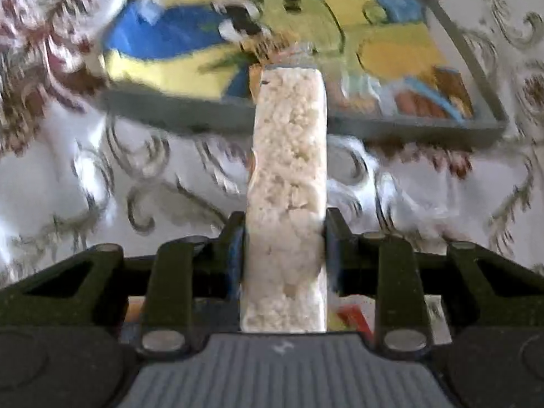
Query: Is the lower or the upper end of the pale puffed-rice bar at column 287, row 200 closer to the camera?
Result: Lower.
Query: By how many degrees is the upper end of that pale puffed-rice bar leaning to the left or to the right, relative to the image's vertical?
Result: Right by 3 degrees.
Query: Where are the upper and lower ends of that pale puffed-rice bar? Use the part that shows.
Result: column 294, row 67 and column 280, row 333
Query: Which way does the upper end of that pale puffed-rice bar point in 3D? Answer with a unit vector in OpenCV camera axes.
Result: [0.07, -0.91, 0.41]
